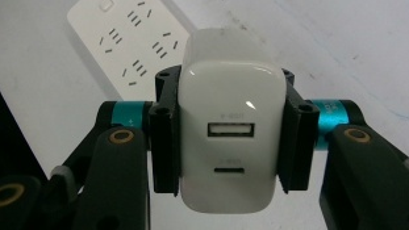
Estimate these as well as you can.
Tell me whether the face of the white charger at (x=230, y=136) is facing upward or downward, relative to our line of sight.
Down
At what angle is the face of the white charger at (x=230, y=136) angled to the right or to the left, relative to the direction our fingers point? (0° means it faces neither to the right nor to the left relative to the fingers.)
2° left
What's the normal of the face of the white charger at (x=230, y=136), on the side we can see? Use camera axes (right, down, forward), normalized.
[0.01, 0.43, -0.90]
